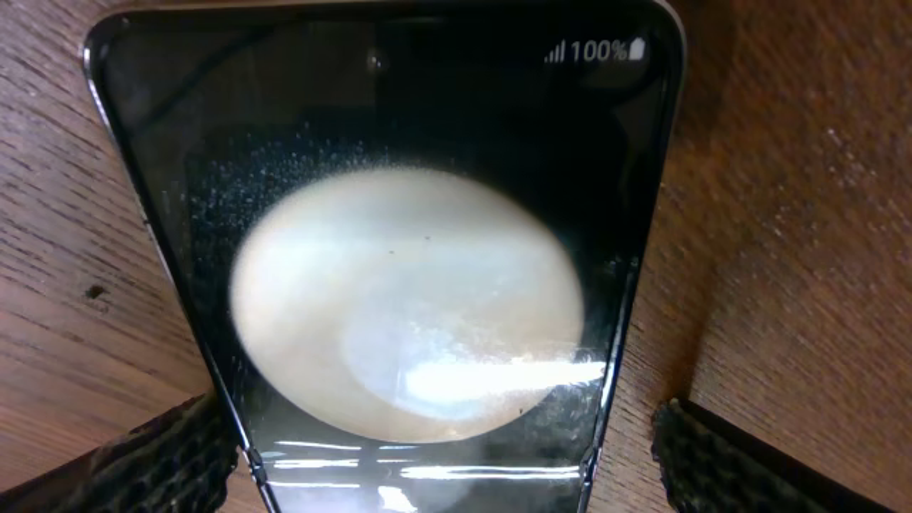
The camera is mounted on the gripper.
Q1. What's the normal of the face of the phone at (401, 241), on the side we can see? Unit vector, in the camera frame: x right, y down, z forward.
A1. x=-0.04, y=0.47, z=-0.88

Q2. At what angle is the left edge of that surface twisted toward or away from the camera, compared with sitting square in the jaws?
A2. away by 2°

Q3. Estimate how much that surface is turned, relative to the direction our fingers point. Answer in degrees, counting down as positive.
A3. 2

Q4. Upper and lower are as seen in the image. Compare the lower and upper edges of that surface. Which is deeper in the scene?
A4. lower

